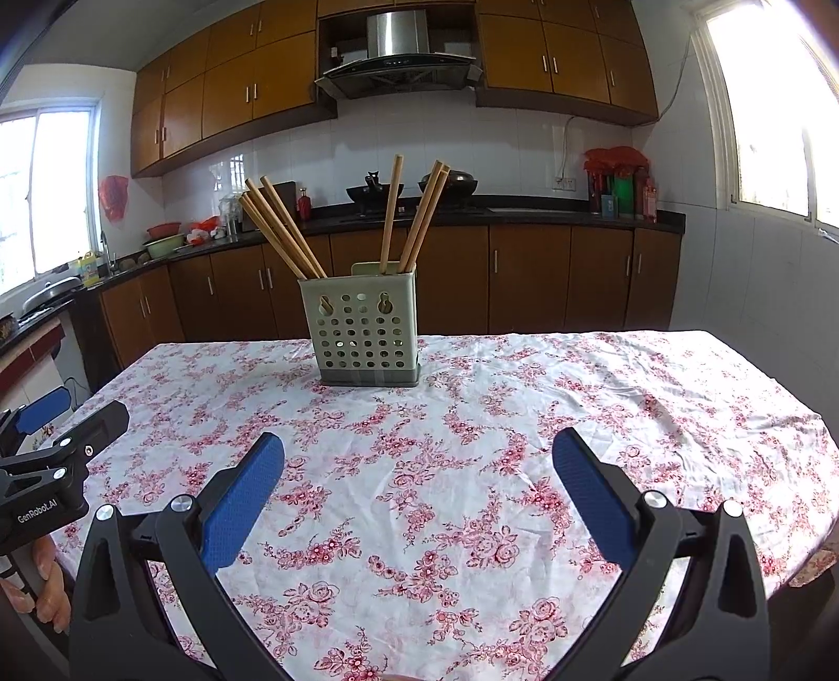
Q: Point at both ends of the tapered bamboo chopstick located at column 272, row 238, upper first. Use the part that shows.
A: column 241, row 195 and column 304, row 280
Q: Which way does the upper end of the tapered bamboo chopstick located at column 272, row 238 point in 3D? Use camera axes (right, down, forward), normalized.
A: [-0.42, -0.66, -0.63]
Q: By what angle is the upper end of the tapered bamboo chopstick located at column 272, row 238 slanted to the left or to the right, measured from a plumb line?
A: left by 28°
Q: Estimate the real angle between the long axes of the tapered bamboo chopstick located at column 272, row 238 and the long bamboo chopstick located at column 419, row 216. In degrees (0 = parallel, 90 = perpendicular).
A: 42°
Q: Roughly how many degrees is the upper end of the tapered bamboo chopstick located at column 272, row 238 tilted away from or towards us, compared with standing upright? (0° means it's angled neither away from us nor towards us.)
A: towards by 7°
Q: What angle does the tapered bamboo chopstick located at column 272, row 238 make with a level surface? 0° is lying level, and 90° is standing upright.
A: 61°
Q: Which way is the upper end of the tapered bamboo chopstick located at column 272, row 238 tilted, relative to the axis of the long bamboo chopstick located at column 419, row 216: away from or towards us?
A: away
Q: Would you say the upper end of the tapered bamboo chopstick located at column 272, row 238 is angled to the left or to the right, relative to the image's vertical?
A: left
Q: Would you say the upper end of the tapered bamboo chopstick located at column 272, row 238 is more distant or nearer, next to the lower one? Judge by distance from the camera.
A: nearer
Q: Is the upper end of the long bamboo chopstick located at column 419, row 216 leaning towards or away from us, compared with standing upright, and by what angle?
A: towards by 22°
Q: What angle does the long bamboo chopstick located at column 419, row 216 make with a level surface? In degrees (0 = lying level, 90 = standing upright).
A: 61°
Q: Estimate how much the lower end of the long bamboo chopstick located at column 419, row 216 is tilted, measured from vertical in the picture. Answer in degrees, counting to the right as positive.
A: -20
